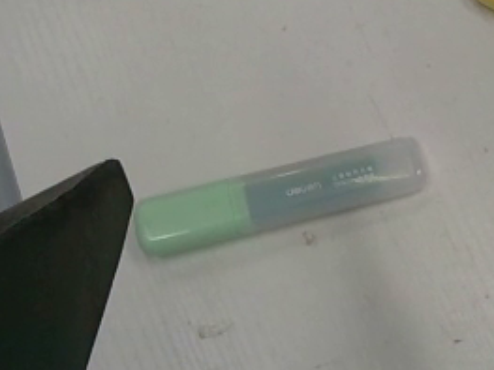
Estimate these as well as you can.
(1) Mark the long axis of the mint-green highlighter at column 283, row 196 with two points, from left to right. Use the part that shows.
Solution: column 137, row 234 and column 423, row 159
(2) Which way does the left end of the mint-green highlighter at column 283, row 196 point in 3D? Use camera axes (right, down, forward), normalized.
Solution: x=-0.96, y=0.25, z=0.10
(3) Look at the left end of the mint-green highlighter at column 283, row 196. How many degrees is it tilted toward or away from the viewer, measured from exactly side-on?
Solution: 4° away
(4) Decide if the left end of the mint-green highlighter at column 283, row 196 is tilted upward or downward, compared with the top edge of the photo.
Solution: down
